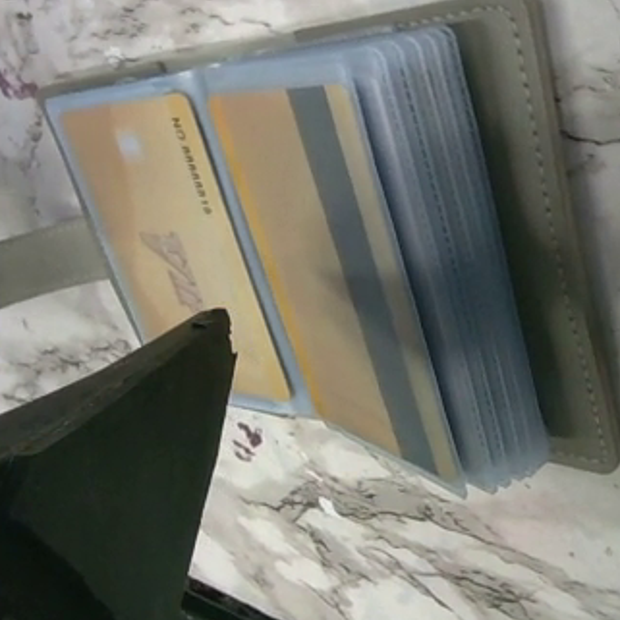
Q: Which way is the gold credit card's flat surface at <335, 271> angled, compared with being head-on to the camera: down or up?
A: Down.
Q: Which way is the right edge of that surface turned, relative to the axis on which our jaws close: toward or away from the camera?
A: Toward the camera.
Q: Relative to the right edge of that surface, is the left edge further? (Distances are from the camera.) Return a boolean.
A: True
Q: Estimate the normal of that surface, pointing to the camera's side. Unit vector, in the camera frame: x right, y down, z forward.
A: (-0.77, 0.45, -0.45)
